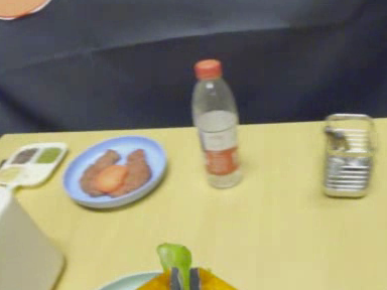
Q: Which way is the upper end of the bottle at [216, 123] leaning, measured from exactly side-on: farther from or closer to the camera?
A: Closer.
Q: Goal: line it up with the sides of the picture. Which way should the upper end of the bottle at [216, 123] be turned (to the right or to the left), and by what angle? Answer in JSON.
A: {"turn": "right", "degrees": 8}
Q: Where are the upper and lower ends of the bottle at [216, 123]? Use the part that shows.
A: [207, 59] and [224, 187]
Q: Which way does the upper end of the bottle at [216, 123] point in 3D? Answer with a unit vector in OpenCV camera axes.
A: x=-0.14, y=-0.87, z=-0.47
